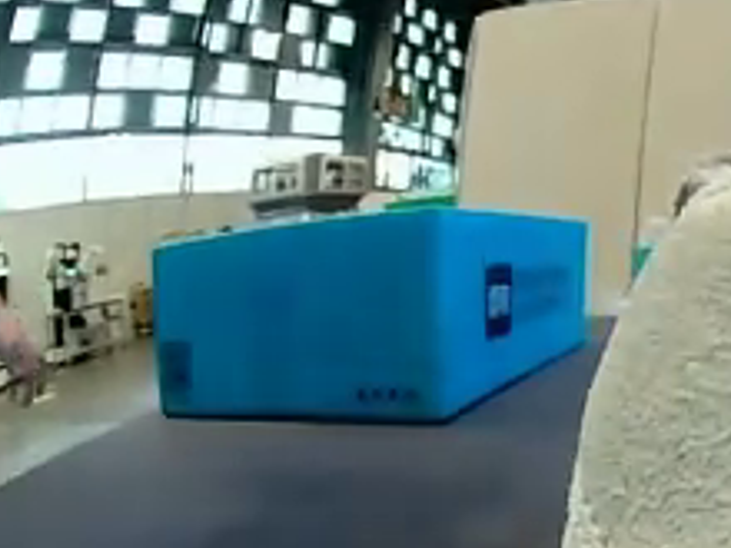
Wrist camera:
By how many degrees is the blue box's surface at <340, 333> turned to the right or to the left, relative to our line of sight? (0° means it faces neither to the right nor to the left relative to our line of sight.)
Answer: Left by 34°
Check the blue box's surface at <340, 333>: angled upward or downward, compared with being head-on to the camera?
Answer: Down
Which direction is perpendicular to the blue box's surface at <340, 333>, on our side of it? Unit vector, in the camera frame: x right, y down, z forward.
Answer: [-0.54, 0.07, -0.84]
